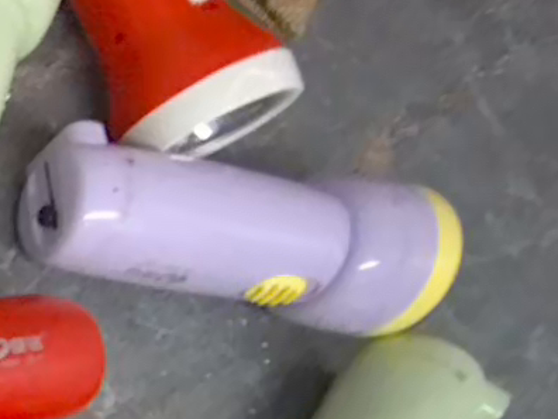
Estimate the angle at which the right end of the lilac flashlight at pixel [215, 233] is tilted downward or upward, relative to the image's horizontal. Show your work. Ends: right [452, 281]; left [20, 194]
Result: Downward by 11 deg
